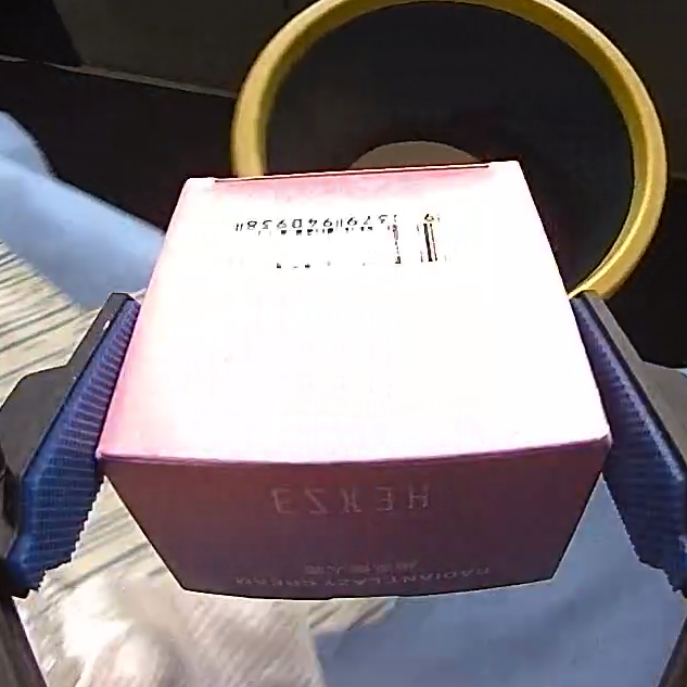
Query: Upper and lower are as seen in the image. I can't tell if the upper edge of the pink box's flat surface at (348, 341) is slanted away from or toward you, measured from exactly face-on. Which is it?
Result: Away.
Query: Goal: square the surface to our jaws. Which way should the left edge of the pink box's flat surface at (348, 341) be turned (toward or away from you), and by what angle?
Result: Turn it toward me by 5°.
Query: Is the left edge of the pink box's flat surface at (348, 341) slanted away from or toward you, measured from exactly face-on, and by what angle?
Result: Away by 5°.
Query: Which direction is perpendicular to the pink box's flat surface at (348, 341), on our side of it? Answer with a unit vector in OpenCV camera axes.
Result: x=-0.07, y=-0.69, z=-0.72
